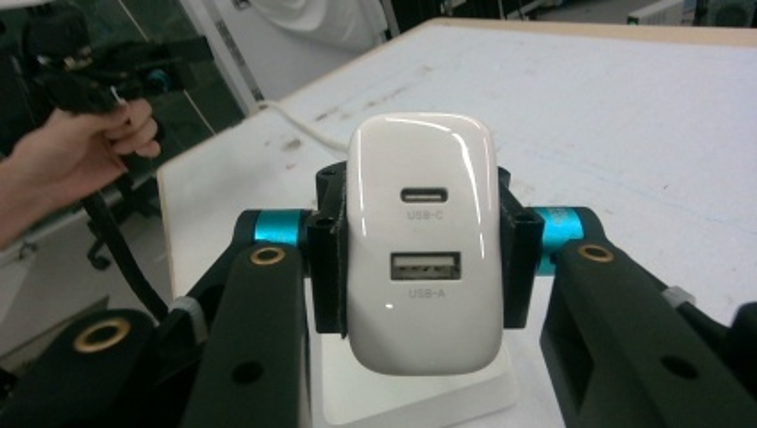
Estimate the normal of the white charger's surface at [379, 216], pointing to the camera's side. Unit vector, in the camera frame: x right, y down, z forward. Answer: [-0.06, -0.16, -0.98]
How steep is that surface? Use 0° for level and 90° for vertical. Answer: 44°
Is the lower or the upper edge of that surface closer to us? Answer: the lower edge
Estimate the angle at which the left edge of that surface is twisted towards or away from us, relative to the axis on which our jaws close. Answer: 4° away from us
